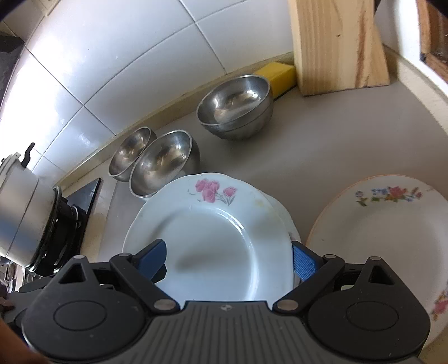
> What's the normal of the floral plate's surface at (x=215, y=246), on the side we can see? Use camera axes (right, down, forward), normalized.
x=-0.39, y=-0.43, z=-0.82
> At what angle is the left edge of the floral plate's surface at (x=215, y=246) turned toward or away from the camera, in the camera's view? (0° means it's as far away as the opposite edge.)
away from the camera by 25 deg
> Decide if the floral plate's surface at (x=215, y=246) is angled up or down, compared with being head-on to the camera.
up
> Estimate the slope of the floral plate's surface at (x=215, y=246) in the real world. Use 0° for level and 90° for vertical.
9 deg
